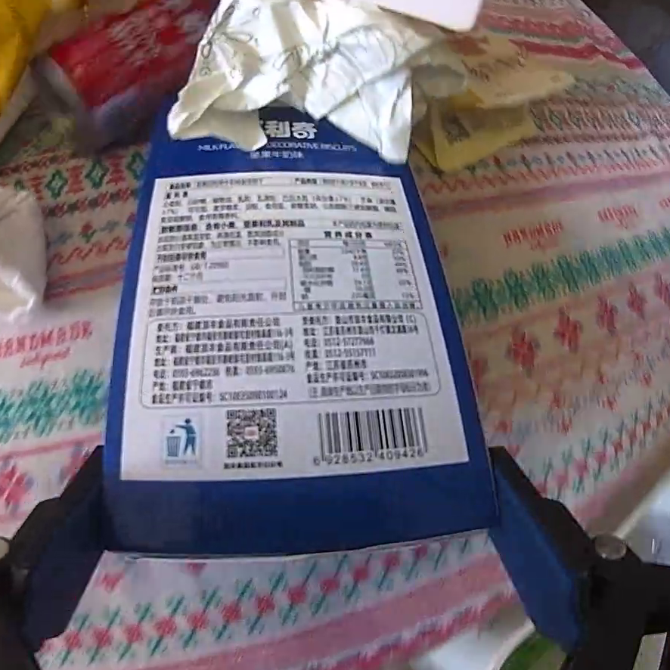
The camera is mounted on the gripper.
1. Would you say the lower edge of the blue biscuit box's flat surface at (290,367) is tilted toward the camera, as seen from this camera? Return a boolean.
True
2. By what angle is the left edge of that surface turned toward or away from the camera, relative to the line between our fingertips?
3° toward
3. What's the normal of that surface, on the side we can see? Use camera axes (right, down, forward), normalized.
x=0.14, y=-0.46, z=-0.88
